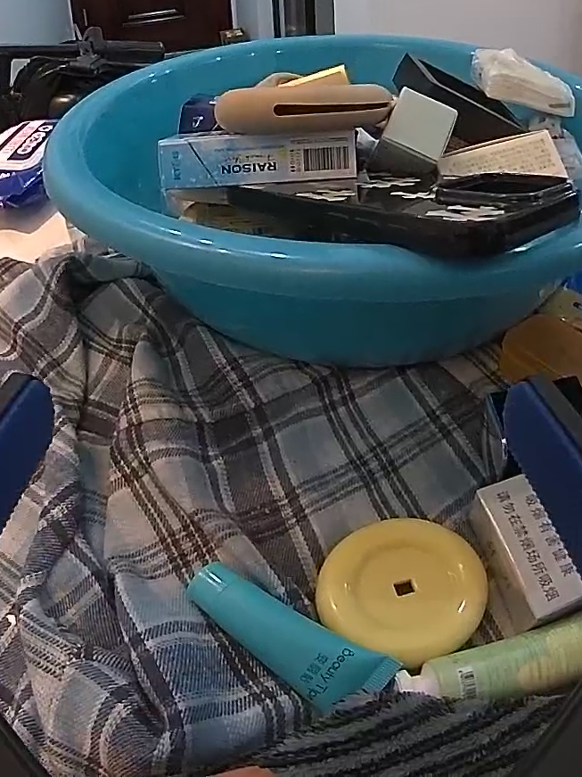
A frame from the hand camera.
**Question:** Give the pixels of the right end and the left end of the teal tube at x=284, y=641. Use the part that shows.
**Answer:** x=376, y=700 and x=196, y=573

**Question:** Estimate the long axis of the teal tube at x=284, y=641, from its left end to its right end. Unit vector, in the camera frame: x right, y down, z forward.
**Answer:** x=0.77, y=0.45, z=-0.45

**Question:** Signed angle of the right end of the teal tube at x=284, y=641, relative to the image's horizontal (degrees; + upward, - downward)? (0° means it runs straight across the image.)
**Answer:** -35

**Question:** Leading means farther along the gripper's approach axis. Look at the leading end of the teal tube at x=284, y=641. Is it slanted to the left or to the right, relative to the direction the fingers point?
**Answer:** Left.

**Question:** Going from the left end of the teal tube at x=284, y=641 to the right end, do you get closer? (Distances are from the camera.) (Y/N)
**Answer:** Y

